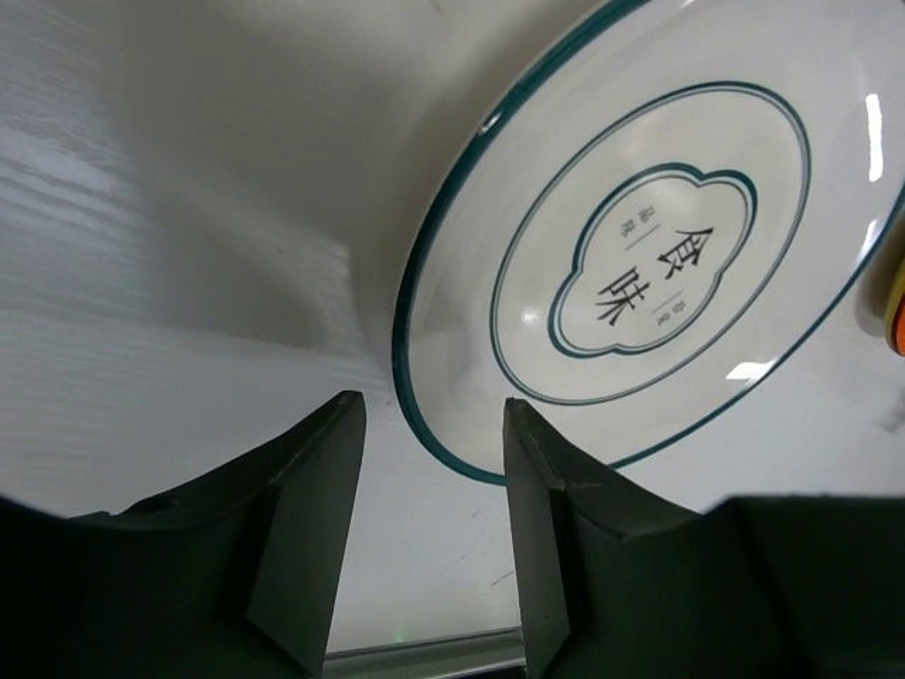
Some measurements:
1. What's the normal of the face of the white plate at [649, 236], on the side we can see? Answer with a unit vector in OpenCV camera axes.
[0.37, 0.60, -0.70]
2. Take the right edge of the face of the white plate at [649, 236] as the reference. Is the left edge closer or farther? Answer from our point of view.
closer
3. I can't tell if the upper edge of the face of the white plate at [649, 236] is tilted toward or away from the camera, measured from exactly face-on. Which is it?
toward
